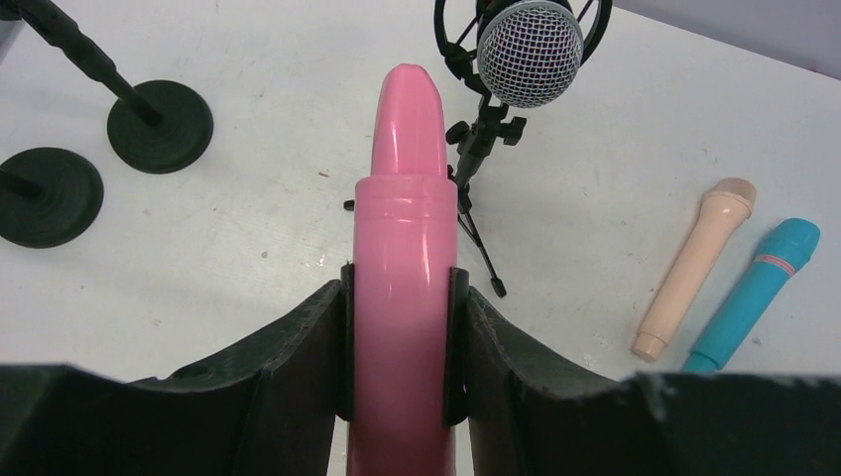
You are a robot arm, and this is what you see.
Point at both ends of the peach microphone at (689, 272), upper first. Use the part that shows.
(739, 178) and (642, 358)
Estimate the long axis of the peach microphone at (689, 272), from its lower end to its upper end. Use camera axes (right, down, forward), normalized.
x=0.55, y=-0.81, z=0.18
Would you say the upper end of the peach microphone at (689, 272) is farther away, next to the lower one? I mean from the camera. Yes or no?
Yes
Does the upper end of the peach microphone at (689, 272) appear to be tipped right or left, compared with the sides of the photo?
Right
